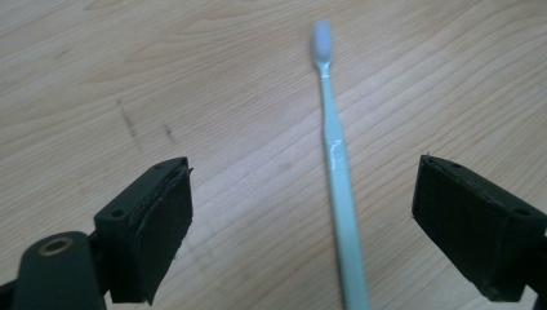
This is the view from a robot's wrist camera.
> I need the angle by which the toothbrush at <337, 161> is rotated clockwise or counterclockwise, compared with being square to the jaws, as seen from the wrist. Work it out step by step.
Ends: upper <317, 21>; lower <357, 309>
Axis, lower to upper (right, down, forward): x=-0.08, y=-0.97, z=0.23
Fingers: x=0.00, y=-0.30, z=0.95
Result: counterclockwise by 6°
